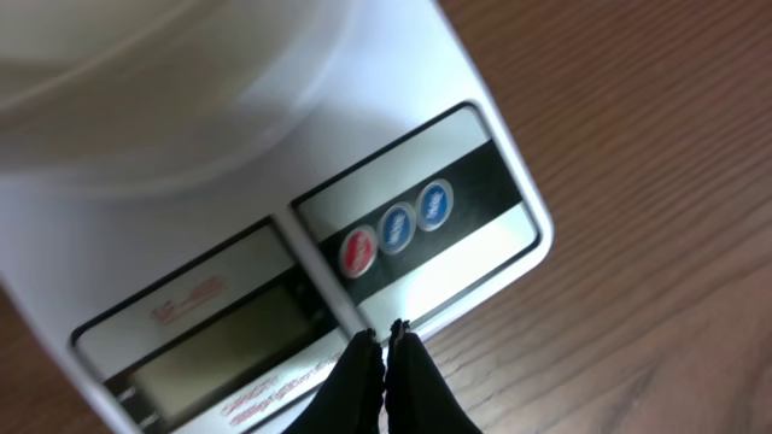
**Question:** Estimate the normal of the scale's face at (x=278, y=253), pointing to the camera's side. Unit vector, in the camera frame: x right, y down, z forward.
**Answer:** x=0.16, y=0.06, z=-0.98

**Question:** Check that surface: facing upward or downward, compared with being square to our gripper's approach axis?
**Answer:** up

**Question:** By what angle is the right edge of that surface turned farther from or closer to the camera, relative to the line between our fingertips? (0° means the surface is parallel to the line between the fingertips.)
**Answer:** farther by 10°

